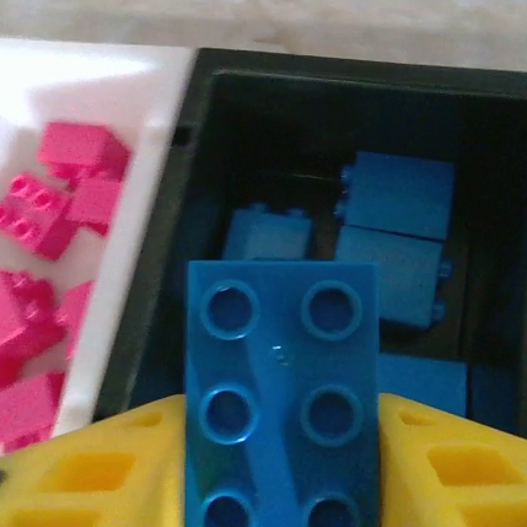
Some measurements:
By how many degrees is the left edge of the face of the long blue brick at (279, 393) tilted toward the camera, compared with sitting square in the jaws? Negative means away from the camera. -2
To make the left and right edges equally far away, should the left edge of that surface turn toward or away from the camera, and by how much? turn it toward the camera by 2°
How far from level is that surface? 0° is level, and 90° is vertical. 16°
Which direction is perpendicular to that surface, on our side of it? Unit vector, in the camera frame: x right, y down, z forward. x=-0.07, y=0.00, z=-1.00
